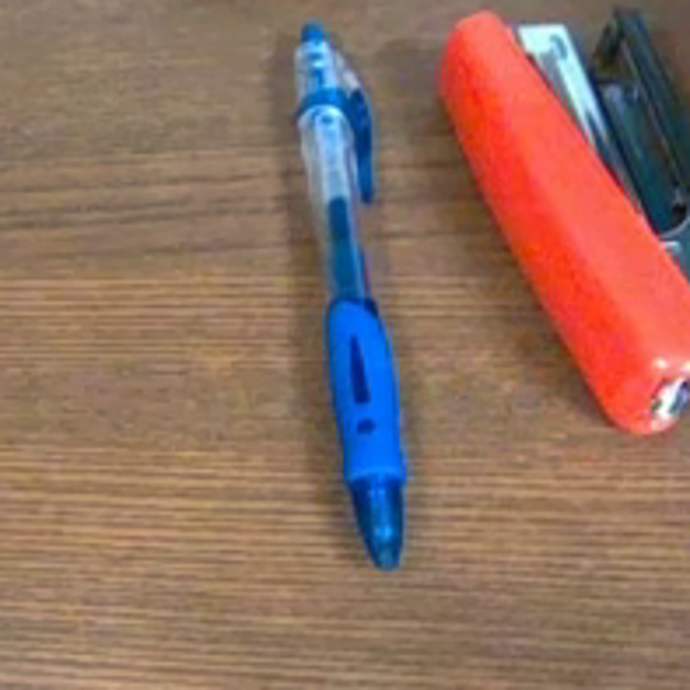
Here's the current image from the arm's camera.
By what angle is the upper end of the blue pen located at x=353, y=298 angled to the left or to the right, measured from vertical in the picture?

7° to the left.

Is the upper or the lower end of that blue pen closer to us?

The lower end.

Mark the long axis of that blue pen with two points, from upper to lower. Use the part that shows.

x=319, y=20 and x=384, y=569

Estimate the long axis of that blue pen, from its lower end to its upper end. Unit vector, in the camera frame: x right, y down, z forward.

x=-0.09, y=-0.79, z=0.60

